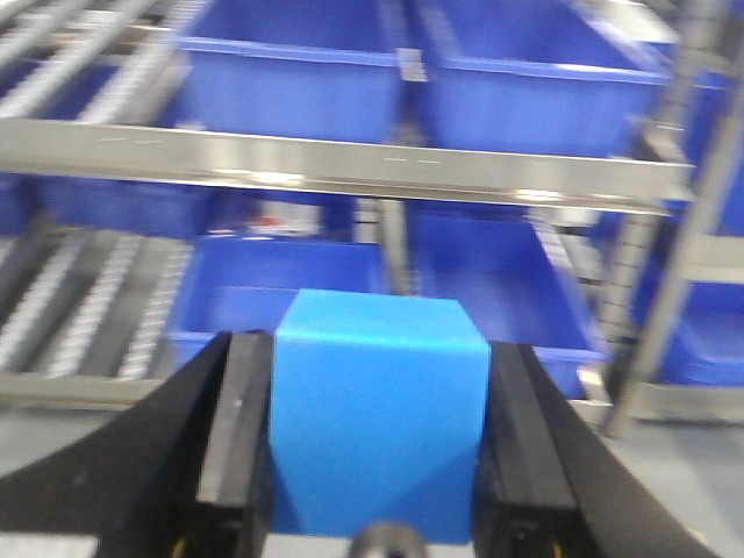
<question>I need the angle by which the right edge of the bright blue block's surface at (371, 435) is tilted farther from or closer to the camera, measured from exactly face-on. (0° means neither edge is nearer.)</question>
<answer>Farther by 1 degree</answer>
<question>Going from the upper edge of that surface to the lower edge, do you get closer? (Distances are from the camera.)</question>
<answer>No</answer>
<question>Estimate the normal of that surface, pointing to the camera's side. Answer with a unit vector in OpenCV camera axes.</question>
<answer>[0.02, 0.35, -0.94]</answer>
